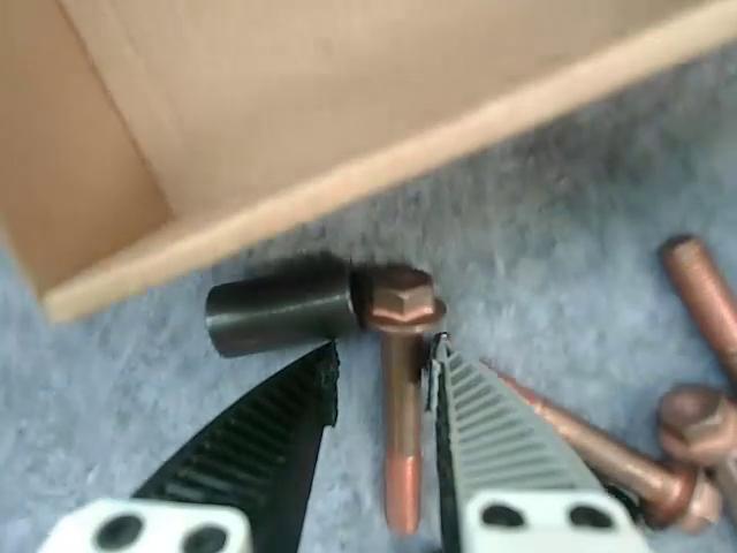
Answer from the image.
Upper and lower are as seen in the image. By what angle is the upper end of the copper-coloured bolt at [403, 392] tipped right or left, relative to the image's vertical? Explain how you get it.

Ends: upper [405, 266]; lower [401, 533]
Result: 1 degree right.

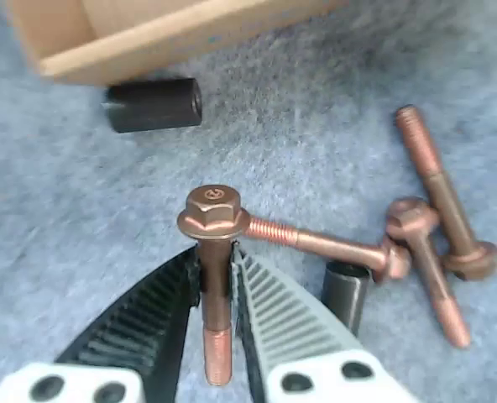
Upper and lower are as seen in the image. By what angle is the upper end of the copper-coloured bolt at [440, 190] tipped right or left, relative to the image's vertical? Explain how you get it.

Ends: upper [402, 108]; lower [481, 279]
Result: 25 degrees left.

